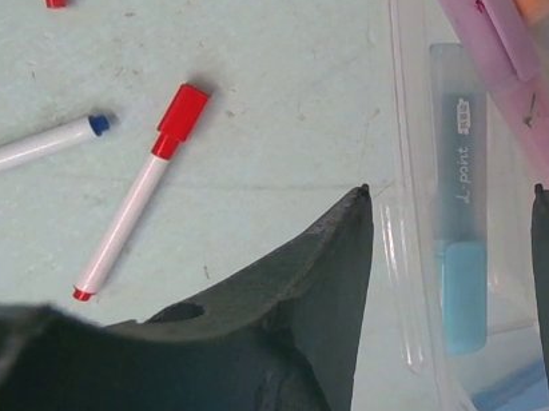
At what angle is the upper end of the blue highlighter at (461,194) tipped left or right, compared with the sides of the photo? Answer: left by 2 degrees
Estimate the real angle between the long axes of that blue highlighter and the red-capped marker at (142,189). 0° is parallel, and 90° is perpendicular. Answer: 31 degrees
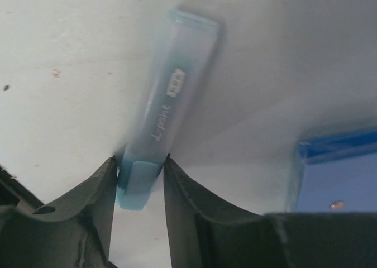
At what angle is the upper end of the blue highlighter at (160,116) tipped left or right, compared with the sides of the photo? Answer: right by 22 degrees
